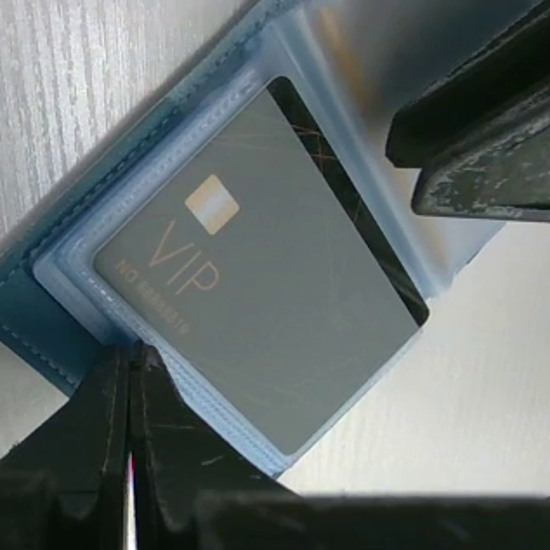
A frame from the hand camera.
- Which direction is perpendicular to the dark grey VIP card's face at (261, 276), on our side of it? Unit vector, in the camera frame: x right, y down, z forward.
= (0.57, 0.32, -0.76)
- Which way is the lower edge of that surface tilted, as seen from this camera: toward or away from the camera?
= away
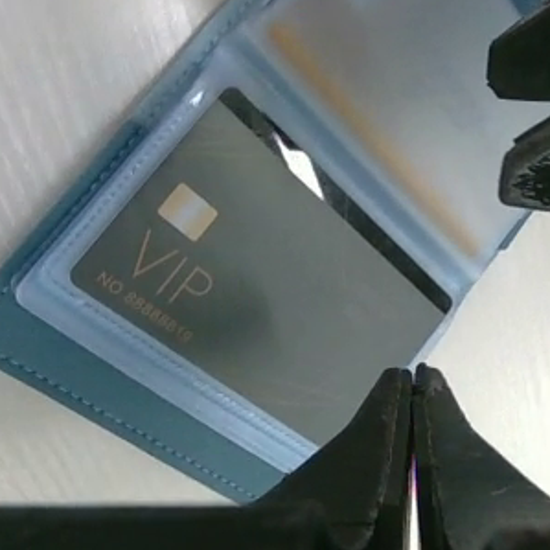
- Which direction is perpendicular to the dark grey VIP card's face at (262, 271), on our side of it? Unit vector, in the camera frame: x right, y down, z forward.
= (0.36, 0.20, -0.91)
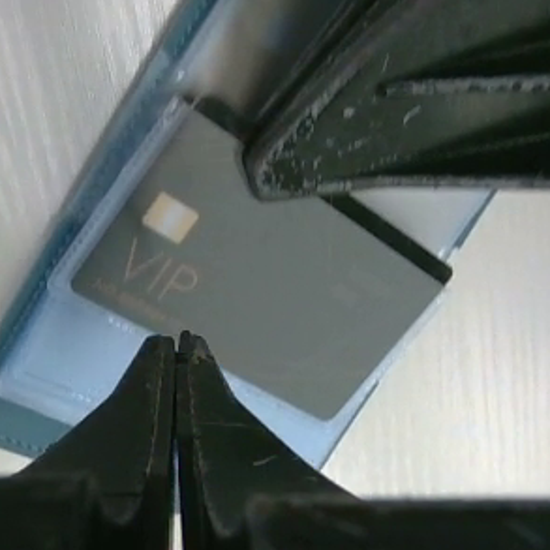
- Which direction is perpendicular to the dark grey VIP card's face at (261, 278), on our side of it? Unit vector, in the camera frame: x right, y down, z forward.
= (0.40, 0.32, -0.86)
